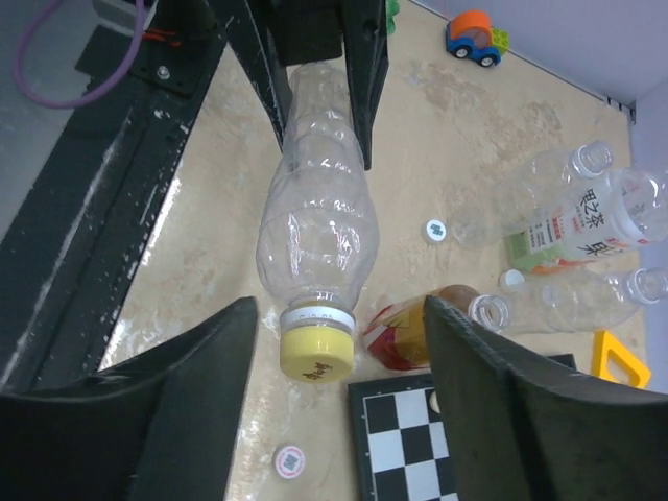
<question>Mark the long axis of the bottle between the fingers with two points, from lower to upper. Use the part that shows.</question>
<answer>(314,382) and (324,63)</answer>
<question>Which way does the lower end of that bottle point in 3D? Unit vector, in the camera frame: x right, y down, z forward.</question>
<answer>(-0.01, 0.85, -0.53)</answer>
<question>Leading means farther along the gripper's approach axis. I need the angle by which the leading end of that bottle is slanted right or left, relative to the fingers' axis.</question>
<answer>0 deg</answer>
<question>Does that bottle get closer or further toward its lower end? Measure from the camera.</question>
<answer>closer</answer>
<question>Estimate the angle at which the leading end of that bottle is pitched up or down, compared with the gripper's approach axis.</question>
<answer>up by 9 deg</answer>
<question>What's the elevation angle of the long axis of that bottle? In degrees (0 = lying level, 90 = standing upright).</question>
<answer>13 deg</answer>
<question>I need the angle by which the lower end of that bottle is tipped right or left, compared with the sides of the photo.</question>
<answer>left by 2 deg</answer>
